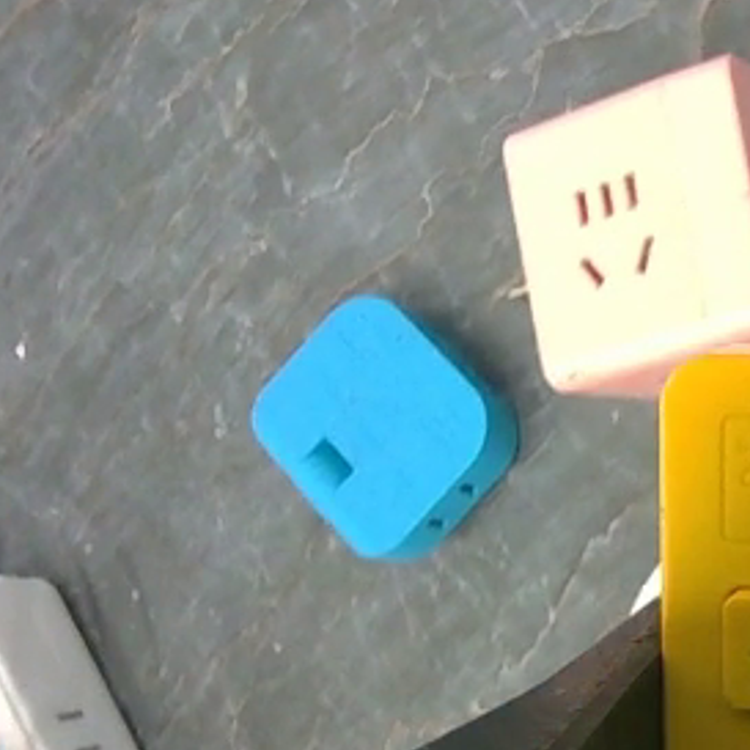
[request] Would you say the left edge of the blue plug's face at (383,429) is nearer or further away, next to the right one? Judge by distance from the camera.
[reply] further away
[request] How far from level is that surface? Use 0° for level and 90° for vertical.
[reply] 9 degrees
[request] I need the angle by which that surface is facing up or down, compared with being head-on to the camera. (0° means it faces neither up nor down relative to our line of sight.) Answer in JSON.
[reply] {"direction": "up", "degrees": 10}
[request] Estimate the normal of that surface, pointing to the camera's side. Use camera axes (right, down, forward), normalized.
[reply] [-0.62, -0.17, -0.77]
